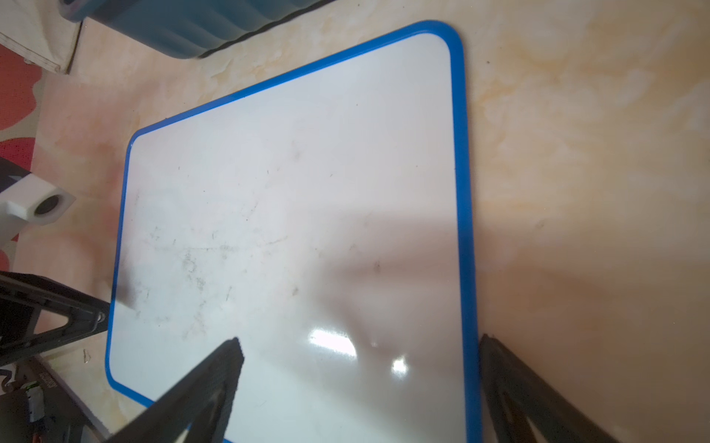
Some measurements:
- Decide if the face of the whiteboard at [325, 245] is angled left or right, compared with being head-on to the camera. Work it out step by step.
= Normal (right, down, forward): (-0.44, -0.09, -0.89)
Result: Left
